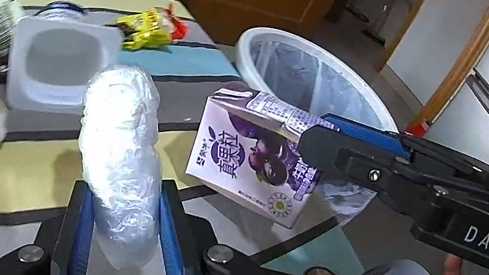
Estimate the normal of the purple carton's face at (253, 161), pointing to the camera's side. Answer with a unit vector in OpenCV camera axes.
x=-0.26, y=0.33, z=-0.91
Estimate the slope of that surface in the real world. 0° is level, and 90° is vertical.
79°
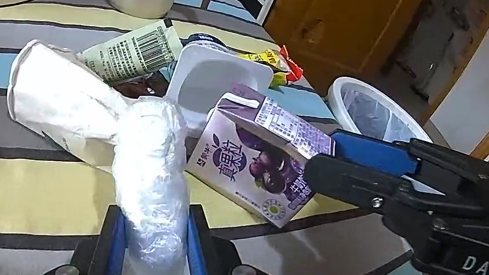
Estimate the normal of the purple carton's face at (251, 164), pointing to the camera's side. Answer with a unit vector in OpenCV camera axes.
x=-0.27, y=0.43, z=-0.86
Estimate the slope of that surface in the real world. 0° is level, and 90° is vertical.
85°
